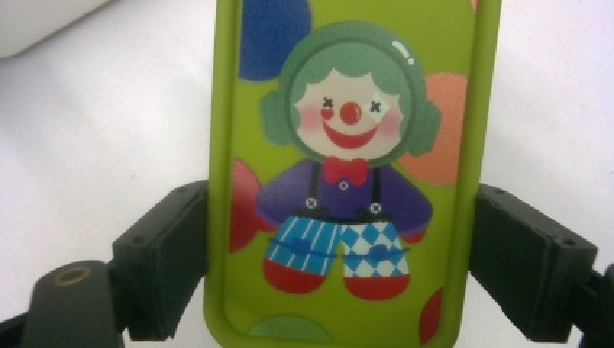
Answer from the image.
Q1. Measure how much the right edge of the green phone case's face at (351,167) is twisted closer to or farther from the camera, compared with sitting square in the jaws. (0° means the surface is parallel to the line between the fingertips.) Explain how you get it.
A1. Normal (right, down, forward): [-0.04, 0.09, -0.99]
Line between the fingertips: [1.00, 0.01, 0.01]
Result: Closer to the camera by 3°.

